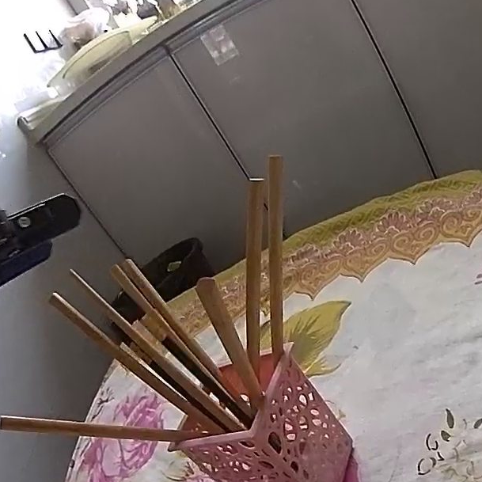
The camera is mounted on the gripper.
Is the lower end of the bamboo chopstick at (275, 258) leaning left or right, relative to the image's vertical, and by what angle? 1 deg right
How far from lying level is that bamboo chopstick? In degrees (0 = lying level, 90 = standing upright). 59 deg
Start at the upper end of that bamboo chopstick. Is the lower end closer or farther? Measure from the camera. farther
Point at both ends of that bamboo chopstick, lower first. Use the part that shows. (278, 363) and (276, 154)
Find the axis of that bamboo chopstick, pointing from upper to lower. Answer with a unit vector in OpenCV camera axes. [0.05, 0.98, 0.19]
